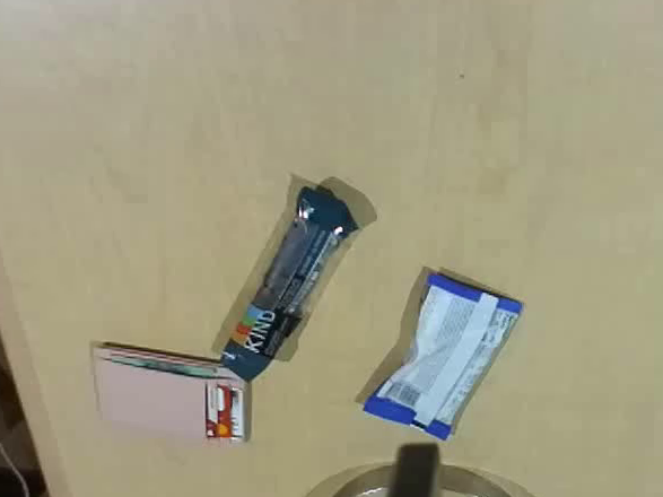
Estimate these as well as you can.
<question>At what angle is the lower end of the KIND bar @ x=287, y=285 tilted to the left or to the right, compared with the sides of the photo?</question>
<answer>26 degrees to the left.</answer>
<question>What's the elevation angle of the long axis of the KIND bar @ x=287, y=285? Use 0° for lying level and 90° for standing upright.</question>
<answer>1 degree.</answer>
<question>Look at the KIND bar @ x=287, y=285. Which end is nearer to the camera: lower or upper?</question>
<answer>The upper end.</answer>
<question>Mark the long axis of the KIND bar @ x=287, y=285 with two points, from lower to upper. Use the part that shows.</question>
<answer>x=241, y=378 and x=333, y=193</answer>
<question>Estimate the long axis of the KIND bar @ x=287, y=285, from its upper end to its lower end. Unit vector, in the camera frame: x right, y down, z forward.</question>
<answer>x=-0.41, y=0.79, z=0.45</answer>
